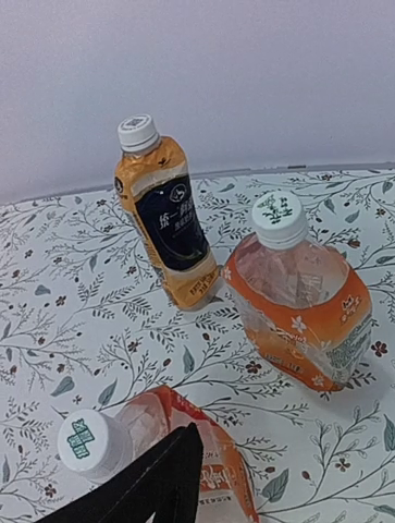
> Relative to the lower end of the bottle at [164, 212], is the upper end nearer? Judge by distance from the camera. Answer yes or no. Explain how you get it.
Ends: upper [133, 116]; lower [203, 305]
Axis, lower to upper (right, down, forward): [-0.28, -0.70, -0.65]
Result: yes
